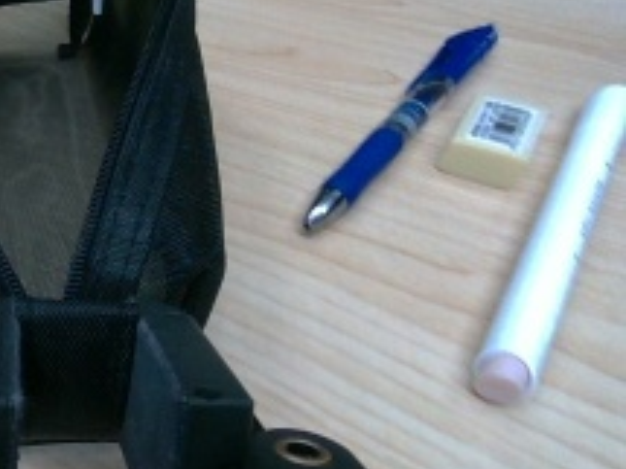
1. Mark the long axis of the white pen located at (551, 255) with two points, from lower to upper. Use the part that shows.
(501, 404) and (610, 85)
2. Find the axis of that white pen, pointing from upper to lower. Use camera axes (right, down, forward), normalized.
[-0.32, 0.57, -0.75]
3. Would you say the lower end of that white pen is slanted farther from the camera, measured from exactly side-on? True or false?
False
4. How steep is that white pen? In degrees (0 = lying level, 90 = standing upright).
0°
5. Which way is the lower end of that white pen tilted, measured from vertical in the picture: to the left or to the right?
To the left
